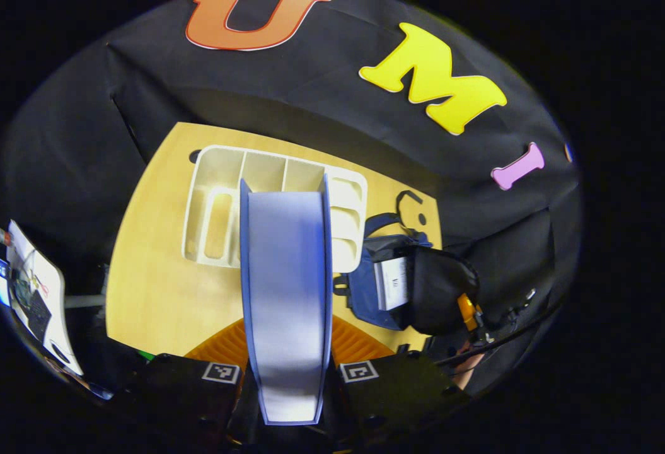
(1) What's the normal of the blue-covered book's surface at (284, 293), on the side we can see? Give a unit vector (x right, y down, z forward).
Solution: (0.27, -0.13, -0.95)
